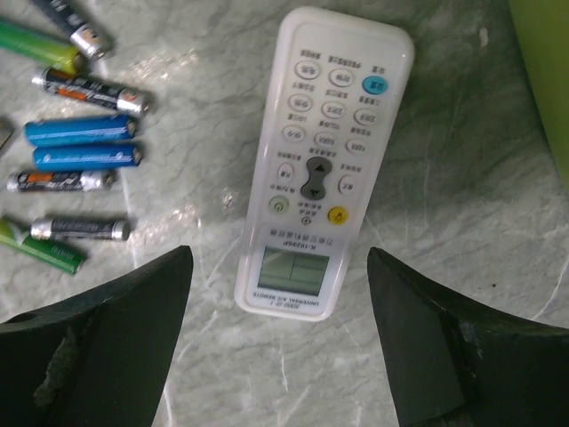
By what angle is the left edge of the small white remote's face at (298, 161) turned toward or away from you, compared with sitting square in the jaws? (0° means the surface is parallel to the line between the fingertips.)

1° toward

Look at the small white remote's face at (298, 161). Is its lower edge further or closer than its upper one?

Further

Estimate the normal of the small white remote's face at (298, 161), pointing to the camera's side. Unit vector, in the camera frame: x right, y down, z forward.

x=-0.01, y=0.39, z=-0.92

